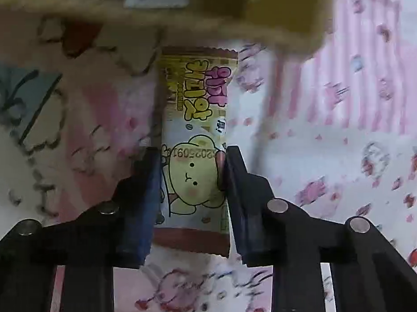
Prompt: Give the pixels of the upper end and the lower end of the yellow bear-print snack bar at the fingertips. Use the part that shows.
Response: (192, 48) and (194, 254)

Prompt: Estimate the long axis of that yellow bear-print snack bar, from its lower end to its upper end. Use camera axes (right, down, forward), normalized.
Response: (-0.01, -1.00, -0.04)

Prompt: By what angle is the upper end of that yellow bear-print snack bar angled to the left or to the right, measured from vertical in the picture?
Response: 0°

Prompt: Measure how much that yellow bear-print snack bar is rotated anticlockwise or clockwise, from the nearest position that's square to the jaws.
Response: 1° anticlockwise

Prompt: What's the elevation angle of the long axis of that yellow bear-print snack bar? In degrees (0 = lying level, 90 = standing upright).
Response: 7°

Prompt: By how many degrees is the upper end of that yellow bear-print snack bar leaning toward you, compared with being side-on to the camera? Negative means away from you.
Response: 2

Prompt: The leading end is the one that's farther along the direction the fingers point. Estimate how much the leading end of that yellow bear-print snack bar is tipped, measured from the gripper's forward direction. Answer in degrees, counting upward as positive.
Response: 63

